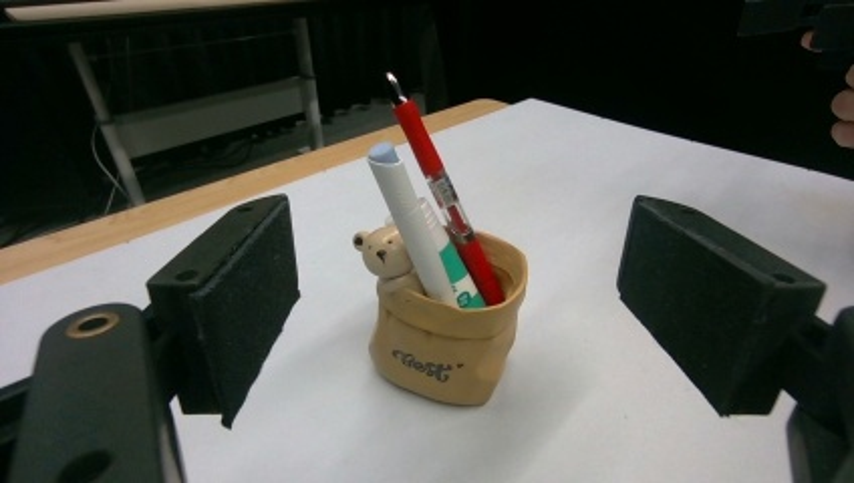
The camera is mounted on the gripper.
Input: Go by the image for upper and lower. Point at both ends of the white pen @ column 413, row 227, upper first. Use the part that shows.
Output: column 379, row 144 and column 446, row 309
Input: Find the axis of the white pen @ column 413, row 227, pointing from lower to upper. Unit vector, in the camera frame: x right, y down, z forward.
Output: [-0.29, -0.74, -0.61]
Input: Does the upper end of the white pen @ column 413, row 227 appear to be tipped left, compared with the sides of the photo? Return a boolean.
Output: True
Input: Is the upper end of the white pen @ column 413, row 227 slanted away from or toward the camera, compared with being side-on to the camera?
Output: Toward.
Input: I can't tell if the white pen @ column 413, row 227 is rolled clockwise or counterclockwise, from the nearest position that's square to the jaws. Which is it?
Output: Counterclockwise.
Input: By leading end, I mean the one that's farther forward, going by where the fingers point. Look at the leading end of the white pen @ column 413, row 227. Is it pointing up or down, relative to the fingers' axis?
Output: Down.
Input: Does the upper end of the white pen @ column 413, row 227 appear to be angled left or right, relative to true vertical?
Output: Left.
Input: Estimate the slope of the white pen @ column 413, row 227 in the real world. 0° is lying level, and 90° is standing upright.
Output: 72 degrees.
